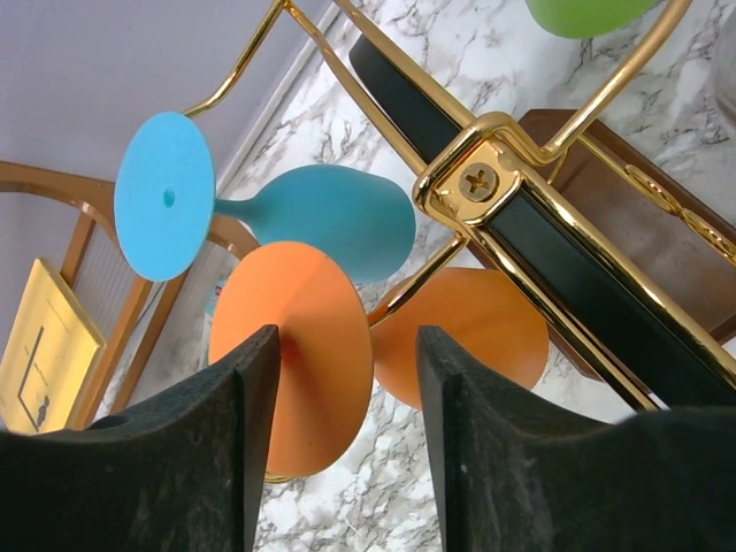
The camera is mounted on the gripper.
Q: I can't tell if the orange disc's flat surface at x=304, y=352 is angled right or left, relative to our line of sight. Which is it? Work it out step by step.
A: Normal (right, down, forward): (-0.54, -0.06, -0.84)
Result: Left.
